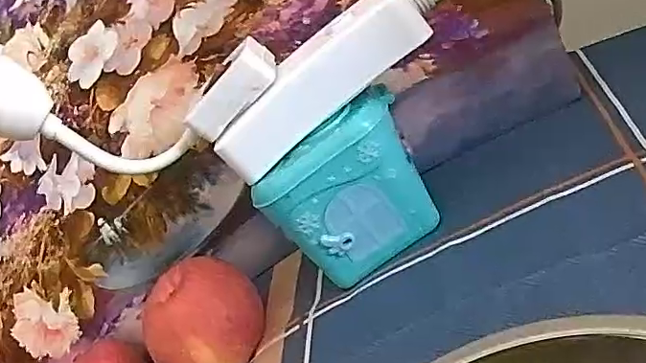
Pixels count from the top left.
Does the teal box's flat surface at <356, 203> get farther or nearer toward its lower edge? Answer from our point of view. farther
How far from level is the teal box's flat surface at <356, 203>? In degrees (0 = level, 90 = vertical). 88 degrees
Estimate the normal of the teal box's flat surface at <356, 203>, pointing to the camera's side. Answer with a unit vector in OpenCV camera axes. x=0.12, y=0.41, z=-0.90
